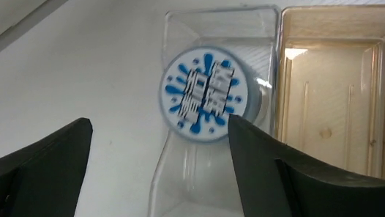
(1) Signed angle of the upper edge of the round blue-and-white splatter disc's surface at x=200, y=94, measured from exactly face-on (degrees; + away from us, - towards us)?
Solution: 3
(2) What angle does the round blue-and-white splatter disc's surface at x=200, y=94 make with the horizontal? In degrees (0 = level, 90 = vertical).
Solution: 5 degrees
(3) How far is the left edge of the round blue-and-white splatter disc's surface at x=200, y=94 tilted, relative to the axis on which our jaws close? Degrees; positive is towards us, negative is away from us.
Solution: -24
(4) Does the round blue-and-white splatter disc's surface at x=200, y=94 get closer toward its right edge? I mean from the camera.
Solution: Yes
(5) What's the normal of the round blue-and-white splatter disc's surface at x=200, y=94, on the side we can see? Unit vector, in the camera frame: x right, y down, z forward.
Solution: x=-0.35, y=0.00, z=-0.94
